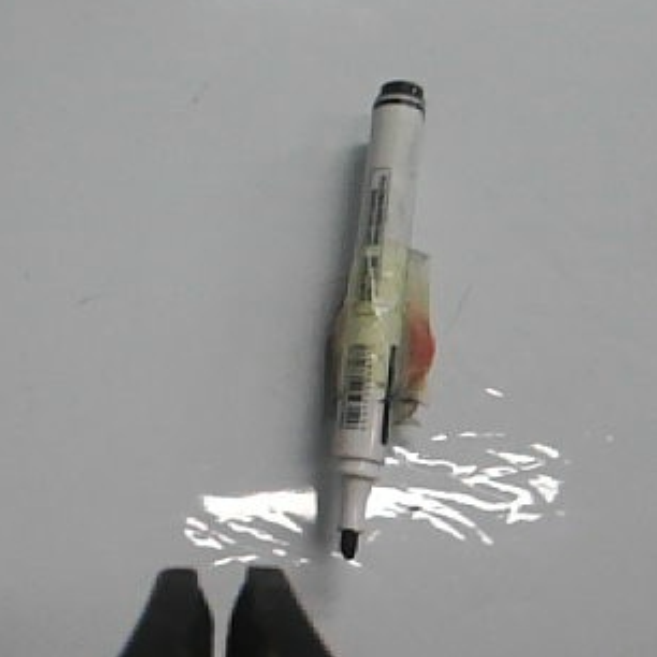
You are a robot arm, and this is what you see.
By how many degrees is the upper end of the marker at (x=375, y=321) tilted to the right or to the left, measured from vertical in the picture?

7 degrees right

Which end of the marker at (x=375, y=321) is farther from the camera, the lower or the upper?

Upper

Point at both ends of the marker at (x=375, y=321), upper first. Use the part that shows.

(x=403, y=82) and (x=348, y=557)

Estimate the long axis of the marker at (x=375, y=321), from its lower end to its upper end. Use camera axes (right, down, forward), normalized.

[0.12, -0.96, 0.26]

